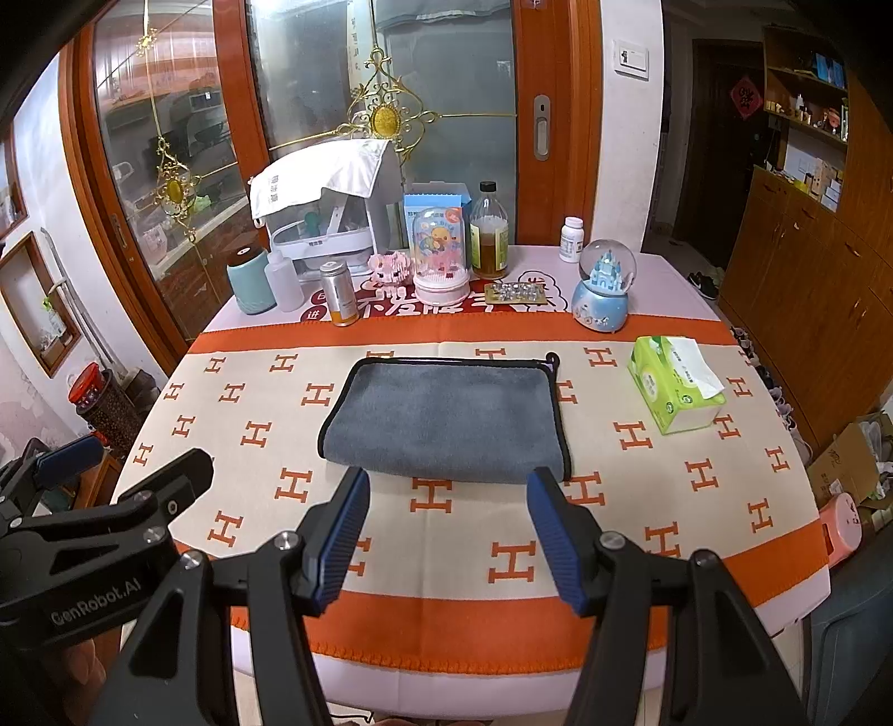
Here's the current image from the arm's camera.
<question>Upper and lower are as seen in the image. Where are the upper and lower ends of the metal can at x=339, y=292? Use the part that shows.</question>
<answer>x=331, y=260 and x=348, y=325</answer>
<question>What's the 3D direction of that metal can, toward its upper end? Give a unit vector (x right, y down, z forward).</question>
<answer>(-0.09, -0.79, -0.61)</answer>
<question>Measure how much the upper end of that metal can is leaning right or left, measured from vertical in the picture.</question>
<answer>Left by 15 deg</answer>
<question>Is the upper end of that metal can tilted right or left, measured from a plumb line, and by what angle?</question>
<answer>Right by 1 deg</answer>
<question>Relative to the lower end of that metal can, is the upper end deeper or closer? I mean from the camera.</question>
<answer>Closer</answer>
